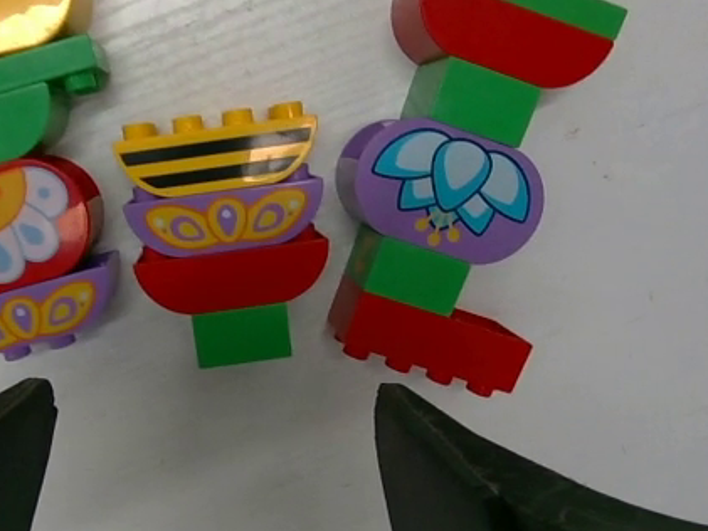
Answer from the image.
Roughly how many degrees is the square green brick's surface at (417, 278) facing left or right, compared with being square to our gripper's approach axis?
4 degrees right
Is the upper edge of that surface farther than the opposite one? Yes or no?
No
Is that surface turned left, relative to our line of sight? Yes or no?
No
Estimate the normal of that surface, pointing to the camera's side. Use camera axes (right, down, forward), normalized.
(0.21, 0.19, -0.96)
